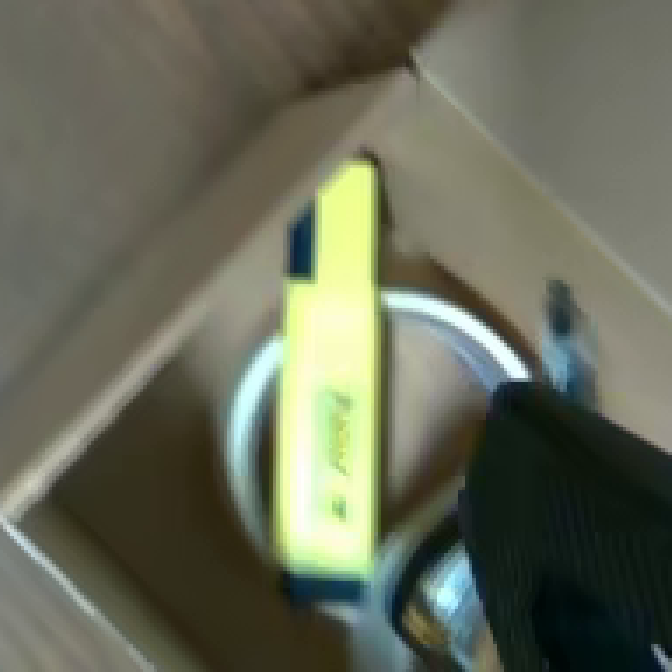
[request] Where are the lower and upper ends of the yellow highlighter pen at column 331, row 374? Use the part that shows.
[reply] column 324, row 607 and column 337, row 160
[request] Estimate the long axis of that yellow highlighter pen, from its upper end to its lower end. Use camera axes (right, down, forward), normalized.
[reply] x=-0.06, y=0.99, z=0.11
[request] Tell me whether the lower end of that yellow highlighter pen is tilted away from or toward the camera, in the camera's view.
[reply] Away
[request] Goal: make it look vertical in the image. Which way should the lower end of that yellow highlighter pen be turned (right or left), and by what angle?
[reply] Turn it 2° right
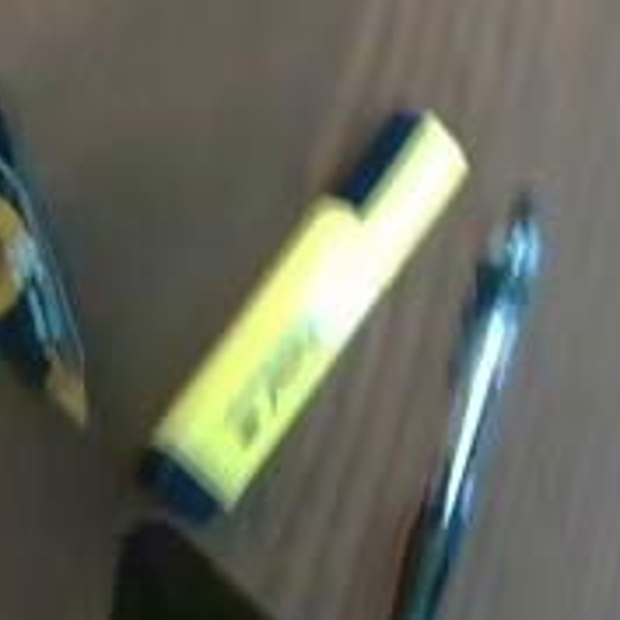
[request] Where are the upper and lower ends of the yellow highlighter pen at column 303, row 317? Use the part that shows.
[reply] column 440, row 119 and column 170, row 509
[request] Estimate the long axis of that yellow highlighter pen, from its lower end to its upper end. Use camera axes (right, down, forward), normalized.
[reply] x=0.53, y=-0.79, z=0.31
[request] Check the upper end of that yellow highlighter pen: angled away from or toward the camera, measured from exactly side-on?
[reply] Away
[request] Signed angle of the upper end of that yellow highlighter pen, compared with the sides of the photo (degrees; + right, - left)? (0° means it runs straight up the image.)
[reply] 35
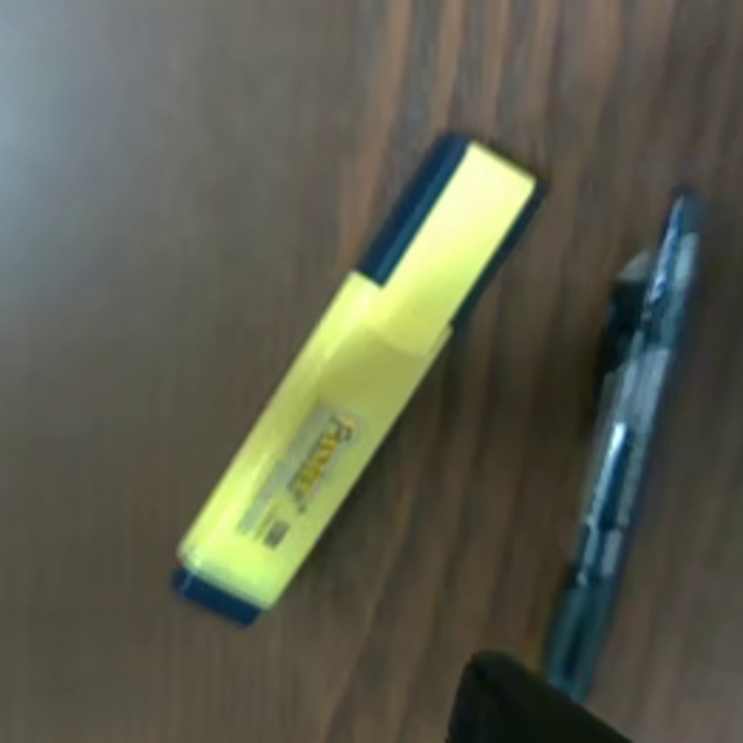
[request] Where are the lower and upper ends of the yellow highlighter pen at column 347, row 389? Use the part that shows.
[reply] column 201, row 609 and column 500, row 156
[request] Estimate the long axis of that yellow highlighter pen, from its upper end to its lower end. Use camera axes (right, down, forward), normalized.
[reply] x=-0.54, y=0.83, z=0.15
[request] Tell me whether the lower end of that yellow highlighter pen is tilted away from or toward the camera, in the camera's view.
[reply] Away
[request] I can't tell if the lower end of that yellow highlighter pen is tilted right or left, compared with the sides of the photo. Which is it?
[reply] Left
